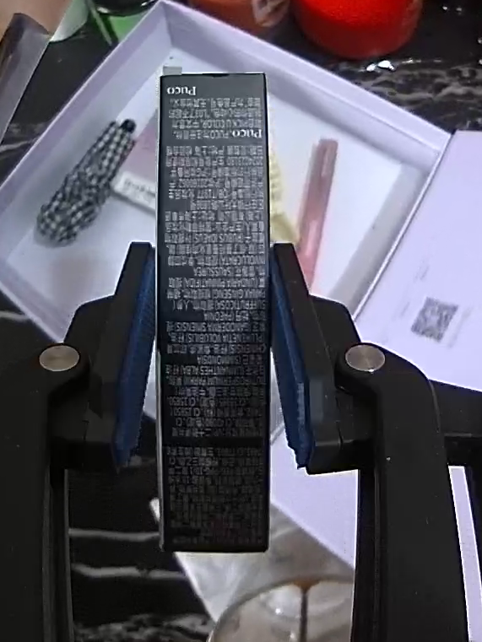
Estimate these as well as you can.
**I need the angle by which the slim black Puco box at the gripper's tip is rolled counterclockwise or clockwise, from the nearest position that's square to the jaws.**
Counterclockwise by 1°

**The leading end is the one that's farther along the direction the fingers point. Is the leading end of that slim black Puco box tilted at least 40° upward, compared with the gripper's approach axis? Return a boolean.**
True

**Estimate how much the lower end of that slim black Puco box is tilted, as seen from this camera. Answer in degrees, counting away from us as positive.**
4

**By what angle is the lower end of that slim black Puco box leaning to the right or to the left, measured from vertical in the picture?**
To the right by 1°

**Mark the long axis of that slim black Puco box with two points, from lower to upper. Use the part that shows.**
(x=211, y=554) and (x=206, y=73)

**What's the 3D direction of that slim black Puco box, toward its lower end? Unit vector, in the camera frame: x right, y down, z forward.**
x=0.02, y=1.00, z=0.06

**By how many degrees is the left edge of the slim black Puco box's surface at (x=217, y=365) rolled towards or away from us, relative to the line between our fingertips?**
Away from us by 2°

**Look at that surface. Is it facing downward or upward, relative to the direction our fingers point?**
Upward

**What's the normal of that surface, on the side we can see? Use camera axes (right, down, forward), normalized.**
x=0.02, y=0.05, z=-1.00

